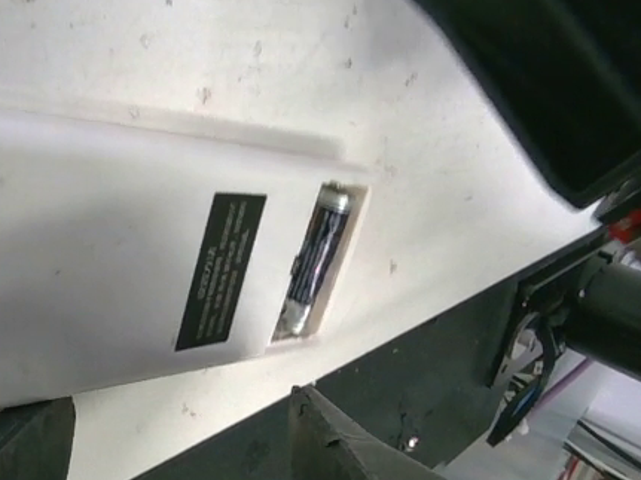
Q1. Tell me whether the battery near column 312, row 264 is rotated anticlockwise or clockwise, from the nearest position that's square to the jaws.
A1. clockwise

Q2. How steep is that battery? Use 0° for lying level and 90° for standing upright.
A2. 2 degrees

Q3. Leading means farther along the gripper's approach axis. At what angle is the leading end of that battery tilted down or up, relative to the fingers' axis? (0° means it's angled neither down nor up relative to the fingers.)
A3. 63 degrees up

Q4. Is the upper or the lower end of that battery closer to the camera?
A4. upper

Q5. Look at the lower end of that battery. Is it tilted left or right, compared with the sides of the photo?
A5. left

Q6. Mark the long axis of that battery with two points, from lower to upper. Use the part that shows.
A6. column 285, row 339 and column 340, row 187

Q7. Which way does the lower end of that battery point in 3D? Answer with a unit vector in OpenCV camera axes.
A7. (-0.32, 0.92, 0.22)

